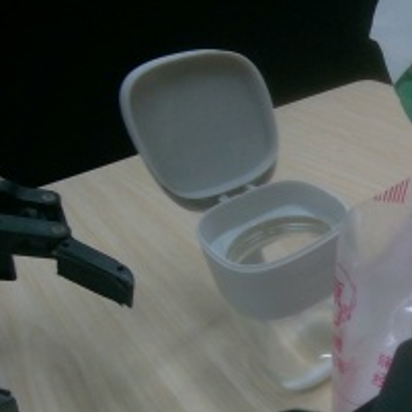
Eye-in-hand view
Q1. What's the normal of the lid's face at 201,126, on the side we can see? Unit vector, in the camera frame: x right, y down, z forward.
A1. x=0.42, y=0.33, z=-0.84

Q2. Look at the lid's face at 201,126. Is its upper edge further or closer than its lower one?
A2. closer

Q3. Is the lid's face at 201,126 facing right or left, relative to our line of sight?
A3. right

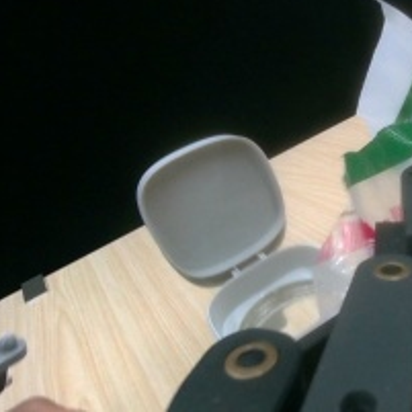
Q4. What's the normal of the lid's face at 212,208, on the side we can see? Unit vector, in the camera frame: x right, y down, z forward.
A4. x=0.35, y=0.28, z=-0.89

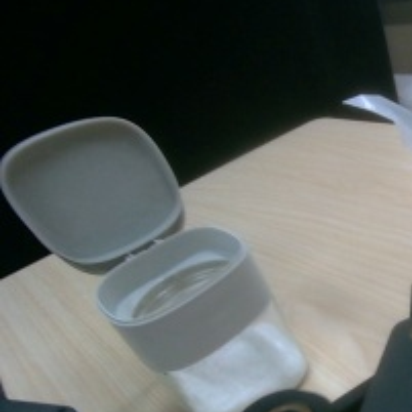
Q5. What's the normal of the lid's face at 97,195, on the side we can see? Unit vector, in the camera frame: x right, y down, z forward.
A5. x=0.44, y=0.17, z=-0.88

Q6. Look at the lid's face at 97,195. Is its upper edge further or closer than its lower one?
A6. closer

